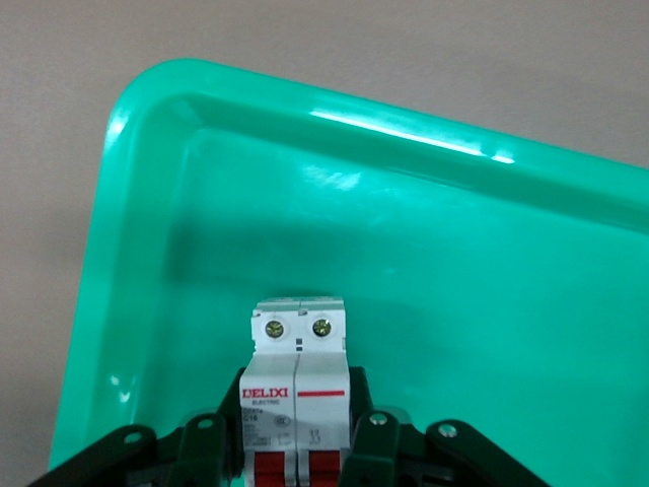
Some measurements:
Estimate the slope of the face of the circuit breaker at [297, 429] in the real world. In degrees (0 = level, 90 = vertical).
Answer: 10°
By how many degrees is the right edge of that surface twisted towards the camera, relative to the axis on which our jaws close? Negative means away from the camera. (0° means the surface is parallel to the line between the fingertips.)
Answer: -1
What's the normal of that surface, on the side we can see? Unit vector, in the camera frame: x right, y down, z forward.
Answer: [0.01, -0.06, -1.00]
